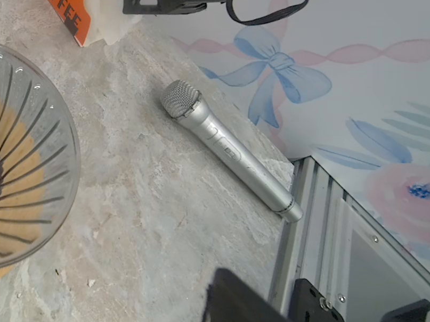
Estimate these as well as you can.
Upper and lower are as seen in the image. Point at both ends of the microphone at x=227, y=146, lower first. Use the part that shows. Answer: x=299, y=219 and x=167, y=86
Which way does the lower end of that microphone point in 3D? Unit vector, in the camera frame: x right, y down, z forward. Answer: x=0.62, y=0.63, z=0.48
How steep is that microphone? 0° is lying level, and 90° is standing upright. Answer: 4°
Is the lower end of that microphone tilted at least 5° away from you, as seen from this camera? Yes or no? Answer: Yes
